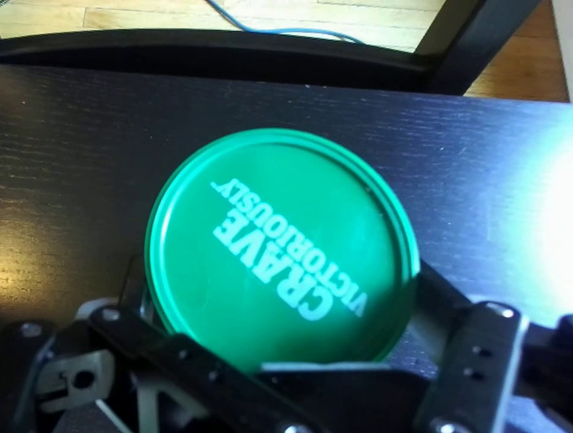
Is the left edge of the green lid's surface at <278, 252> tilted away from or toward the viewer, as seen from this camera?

Toward the viewer

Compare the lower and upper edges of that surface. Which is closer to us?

The lower edge

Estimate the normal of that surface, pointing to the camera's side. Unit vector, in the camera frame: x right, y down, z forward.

(0.21, -0.28, -0.94)

